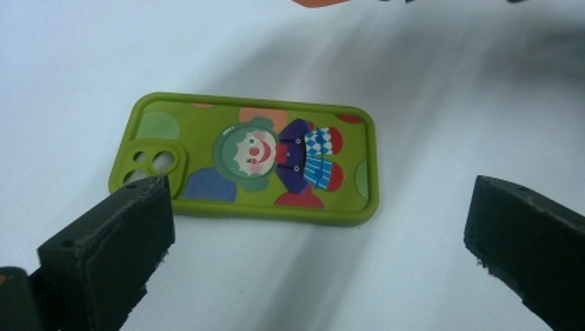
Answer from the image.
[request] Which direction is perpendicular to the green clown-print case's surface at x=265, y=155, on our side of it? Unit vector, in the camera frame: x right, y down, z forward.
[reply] (0.05, -0.41, -0.91)
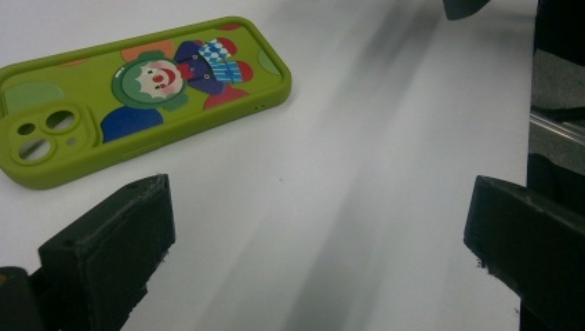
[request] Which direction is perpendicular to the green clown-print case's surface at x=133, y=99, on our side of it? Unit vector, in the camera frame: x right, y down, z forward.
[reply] (0.13, -0.51, -0.85)
